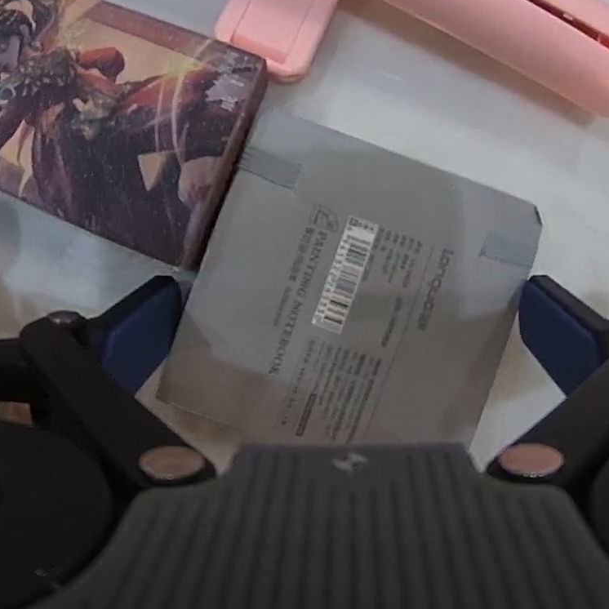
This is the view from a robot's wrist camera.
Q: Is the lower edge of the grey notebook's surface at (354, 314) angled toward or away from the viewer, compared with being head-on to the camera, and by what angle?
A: away by 5 degrees
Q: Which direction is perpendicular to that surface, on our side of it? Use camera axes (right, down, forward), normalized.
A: x=0.03, y=0.06, z=-1.00
